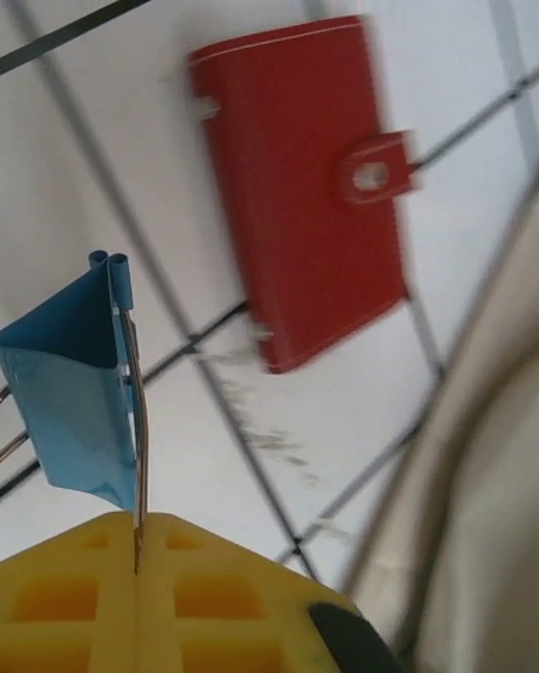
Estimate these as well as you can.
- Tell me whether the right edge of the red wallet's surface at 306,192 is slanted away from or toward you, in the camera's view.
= Away.
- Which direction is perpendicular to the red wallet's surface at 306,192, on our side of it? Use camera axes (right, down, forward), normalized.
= (0.65, 0.15, -0.75)
